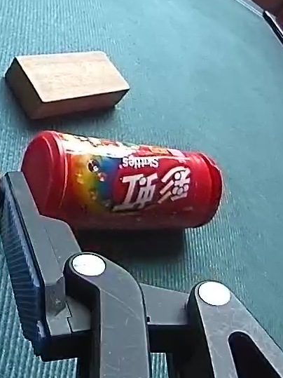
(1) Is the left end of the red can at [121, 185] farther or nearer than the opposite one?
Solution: nearer
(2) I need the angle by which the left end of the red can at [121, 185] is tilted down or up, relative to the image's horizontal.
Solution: 6 degrees up
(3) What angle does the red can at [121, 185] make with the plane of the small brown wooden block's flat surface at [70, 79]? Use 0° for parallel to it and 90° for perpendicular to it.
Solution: 0 degrees
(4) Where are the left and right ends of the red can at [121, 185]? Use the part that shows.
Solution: [20, 173] and [221, 192]
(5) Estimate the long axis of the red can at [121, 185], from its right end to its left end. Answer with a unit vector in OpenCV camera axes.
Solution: (-0.75, -0.08, -0.66)
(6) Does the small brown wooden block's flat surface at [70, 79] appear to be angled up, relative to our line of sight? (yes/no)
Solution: yes
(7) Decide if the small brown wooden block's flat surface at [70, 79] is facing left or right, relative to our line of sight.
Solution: right
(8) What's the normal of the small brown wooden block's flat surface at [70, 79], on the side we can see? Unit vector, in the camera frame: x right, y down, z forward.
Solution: (0.61, -0.46, -0.64)
